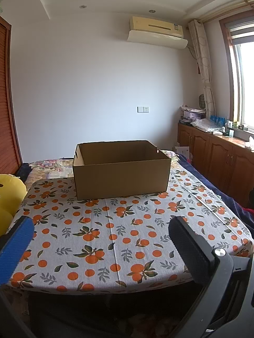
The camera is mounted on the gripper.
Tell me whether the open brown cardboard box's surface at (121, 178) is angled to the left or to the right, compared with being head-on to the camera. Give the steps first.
Normal (right, down, forward): [0.23, 0.45, -0.86]
Result: Right.
